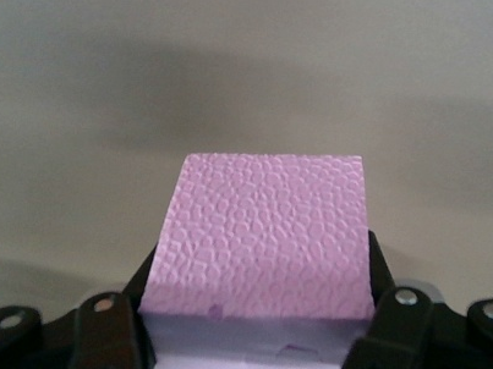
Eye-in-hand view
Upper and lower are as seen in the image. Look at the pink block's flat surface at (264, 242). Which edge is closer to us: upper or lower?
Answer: the lower edge
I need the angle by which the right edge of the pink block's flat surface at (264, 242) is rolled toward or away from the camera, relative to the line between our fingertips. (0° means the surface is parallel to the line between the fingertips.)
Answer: 1 degree toward the camera
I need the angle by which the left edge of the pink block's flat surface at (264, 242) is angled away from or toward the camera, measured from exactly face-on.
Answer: 6 degrees away from the camera
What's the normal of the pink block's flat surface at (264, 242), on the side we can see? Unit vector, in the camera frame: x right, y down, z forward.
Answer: (-0.10, -0.73, -0.68)
